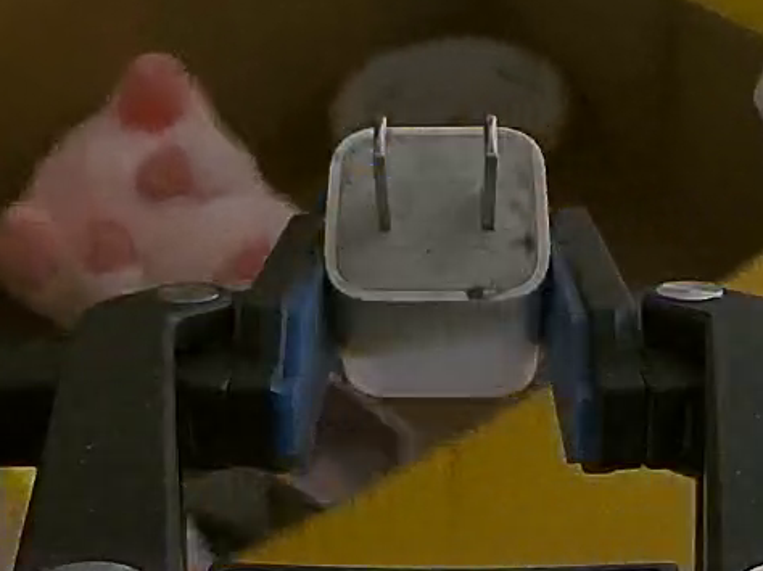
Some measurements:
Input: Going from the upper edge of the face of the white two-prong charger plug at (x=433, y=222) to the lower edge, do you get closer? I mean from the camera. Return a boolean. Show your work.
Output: Normal (right, down, forward): (-0.01, -0.53, -0.85)
Result: True
